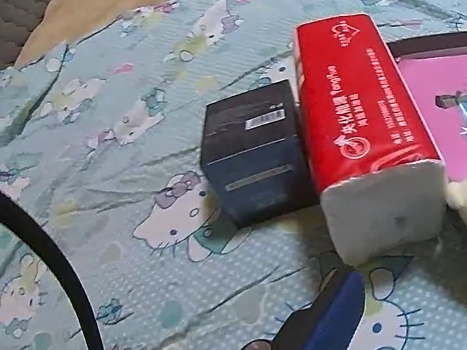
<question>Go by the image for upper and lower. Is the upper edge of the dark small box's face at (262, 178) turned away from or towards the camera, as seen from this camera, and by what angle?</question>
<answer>42° towards the camera</answer>
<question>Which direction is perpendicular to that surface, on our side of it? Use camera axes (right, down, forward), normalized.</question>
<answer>(0.00, 0.66, -0.75)</answer>
